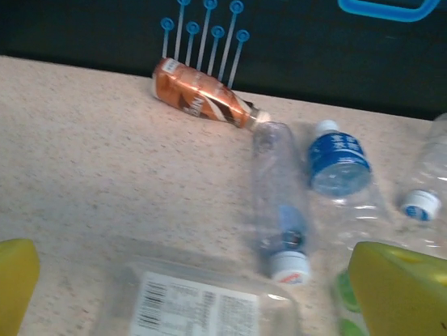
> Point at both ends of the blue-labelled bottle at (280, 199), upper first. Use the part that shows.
(271, 122) and (290, 283)
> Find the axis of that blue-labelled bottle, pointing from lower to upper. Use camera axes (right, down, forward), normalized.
[0.02, -0.78, 0.63]
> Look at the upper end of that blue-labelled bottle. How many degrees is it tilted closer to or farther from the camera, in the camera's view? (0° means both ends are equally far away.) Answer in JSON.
{"direction": "farther", "degrees": 35}
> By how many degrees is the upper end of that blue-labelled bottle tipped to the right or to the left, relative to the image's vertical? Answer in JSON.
{"direction": "left", "degrees": 7}
